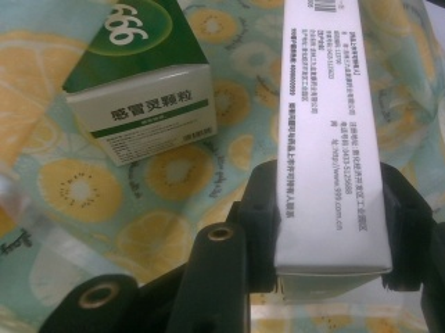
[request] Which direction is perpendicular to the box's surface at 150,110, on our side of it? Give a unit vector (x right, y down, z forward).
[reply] x=0.37, y=0.81, z=-0.46
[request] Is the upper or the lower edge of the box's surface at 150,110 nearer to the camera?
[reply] Upper
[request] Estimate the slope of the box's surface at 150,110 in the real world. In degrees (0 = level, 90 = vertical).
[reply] 87 degrees
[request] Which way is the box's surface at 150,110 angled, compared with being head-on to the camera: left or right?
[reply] Right
